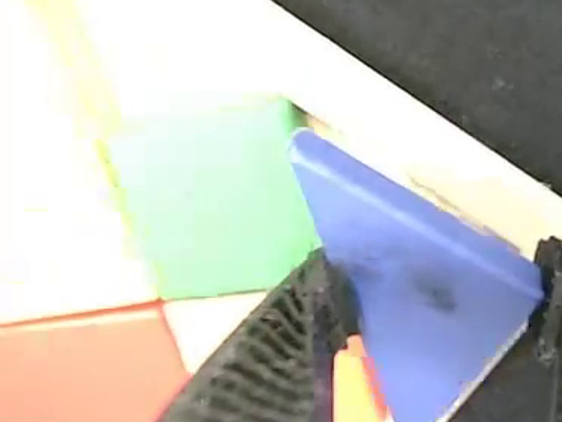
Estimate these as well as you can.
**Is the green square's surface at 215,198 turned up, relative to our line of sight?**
no

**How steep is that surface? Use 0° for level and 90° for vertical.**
1 deg

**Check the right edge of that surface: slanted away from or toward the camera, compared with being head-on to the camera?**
toward the camera

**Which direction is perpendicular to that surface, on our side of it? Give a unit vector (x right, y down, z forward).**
(-0.28, 0.41, -0.87)

